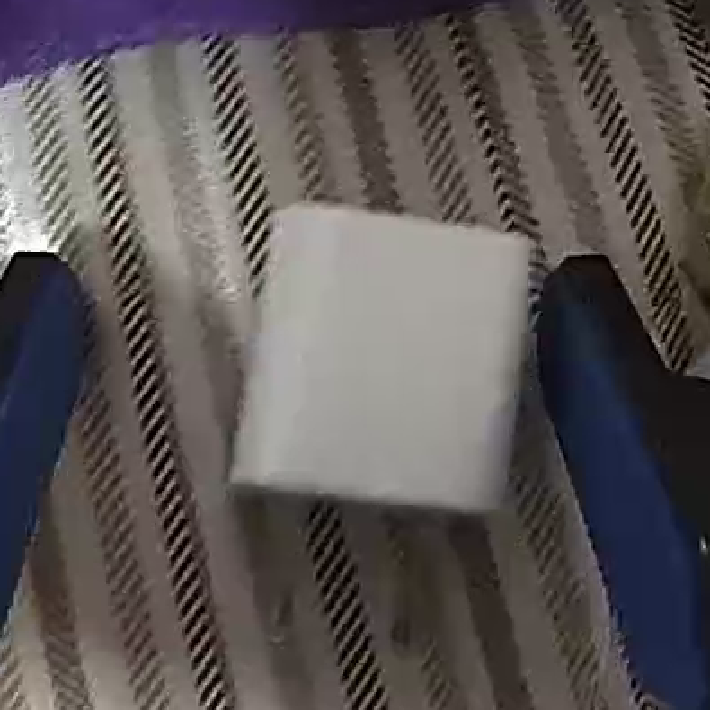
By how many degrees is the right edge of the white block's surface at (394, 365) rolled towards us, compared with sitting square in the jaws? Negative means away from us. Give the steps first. Normal (right, down, forward): (0.08, -0.05, -1.00)
Line between the fingertips: (1.00, -0.01, 0.06)
Result: -1
